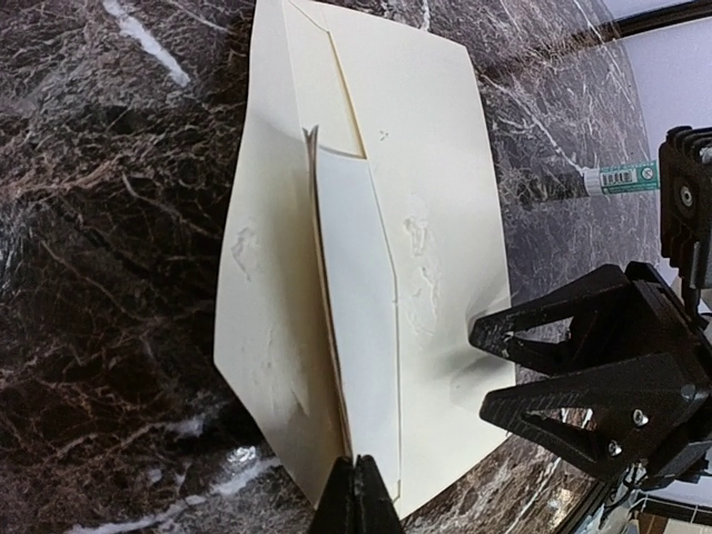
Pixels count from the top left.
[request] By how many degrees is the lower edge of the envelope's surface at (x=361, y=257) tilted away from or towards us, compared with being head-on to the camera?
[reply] Towards by 3 degrees.
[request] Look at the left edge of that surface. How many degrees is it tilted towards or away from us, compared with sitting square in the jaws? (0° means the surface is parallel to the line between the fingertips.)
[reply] Towards by 36 degrees.
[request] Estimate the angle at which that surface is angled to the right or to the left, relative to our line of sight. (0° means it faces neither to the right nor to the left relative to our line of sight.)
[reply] Right by 37 degrees.
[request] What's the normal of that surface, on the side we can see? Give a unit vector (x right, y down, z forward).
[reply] [0.59, -0.02, -0.80]
